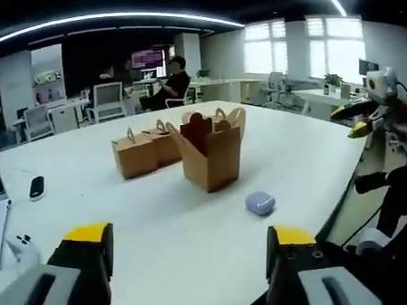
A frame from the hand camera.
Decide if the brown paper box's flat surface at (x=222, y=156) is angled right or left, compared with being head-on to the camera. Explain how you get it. Normal (right, down, forward): x=0.60, y=0.31, z=-0.74
Result: Right
